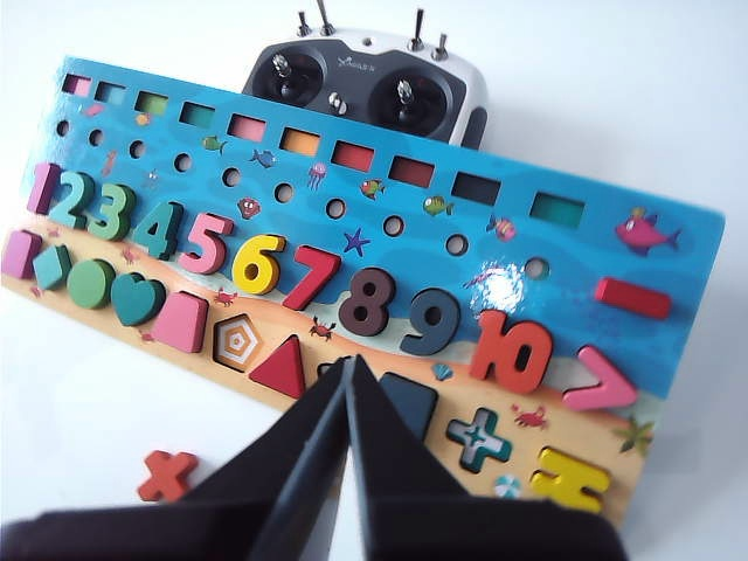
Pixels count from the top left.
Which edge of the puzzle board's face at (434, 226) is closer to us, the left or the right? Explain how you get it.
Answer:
Normal (right, down, forward): x=-0.29, y=-0.05, z=-0.96
Result: right
